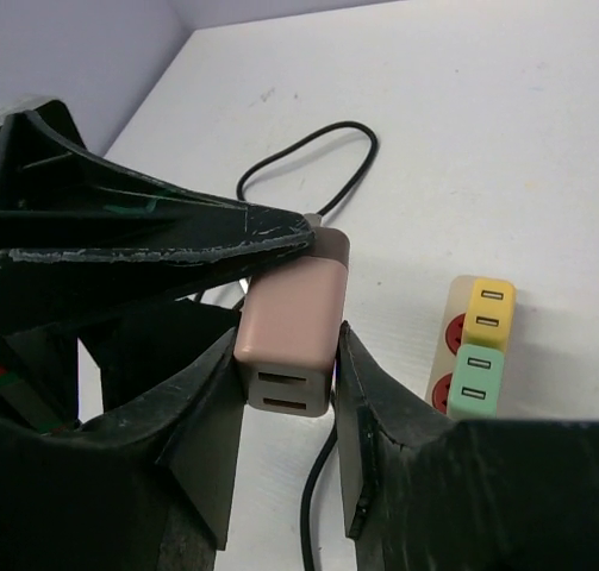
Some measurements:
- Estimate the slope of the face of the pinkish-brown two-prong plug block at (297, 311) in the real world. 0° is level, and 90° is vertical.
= 22°.
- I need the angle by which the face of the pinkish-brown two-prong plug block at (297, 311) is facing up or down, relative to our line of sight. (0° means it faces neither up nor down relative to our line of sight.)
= Up by 32°.
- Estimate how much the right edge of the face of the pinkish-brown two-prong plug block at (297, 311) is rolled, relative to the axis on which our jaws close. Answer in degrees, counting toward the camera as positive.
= 0
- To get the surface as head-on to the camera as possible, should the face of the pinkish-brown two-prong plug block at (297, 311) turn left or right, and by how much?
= Turn it right by 2°.
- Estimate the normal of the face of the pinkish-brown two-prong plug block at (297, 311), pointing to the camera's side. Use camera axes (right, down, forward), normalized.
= [-0.02, -0.57, -0.82]
